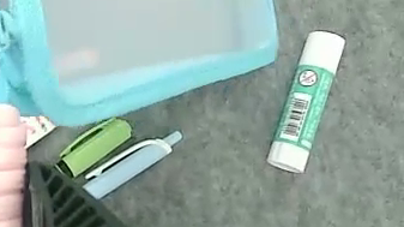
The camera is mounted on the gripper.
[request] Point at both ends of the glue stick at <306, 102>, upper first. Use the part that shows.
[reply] <327, 32> and <286, 170>
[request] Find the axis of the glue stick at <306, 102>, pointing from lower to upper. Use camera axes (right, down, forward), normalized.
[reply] (0.30, -0.93, 0.20)
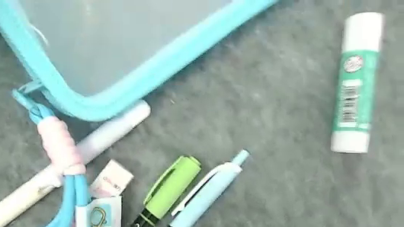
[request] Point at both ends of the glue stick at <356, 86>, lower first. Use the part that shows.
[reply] <348, 152> and <364, 12>
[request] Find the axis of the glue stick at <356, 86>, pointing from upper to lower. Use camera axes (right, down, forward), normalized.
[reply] (-0.09, 0.98, -0.16)
